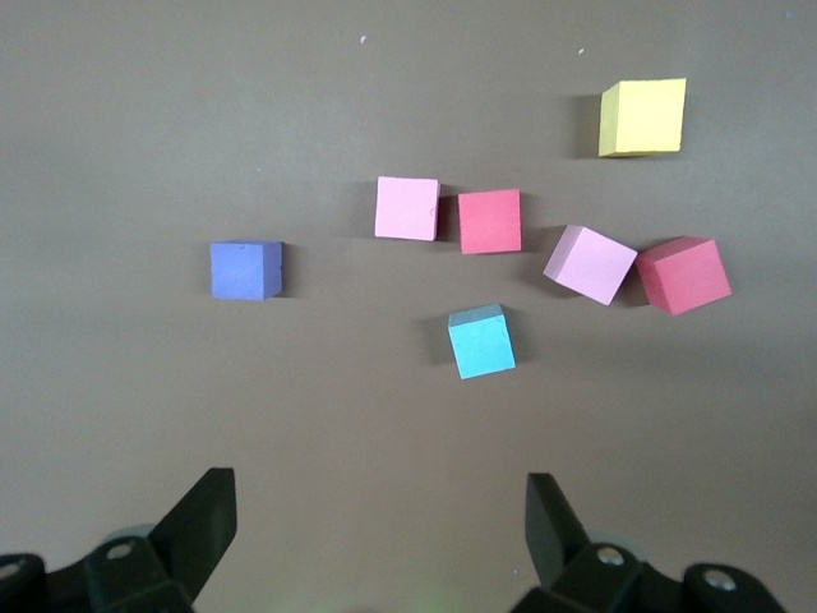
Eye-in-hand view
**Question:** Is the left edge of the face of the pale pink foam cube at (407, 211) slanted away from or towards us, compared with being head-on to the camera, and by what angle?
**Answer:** away by 4°

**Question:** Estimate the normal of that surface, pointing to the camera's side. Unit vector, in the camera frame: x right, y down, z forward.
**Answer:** (-0.07, 0.19, -0.98)

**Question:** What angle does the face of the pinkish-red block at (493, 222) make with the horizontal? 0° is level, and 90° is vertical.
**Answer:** 0°

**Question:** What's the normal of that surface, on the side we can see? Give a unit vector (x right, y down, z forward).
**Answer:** (-0.09, 0.20, -0.98)

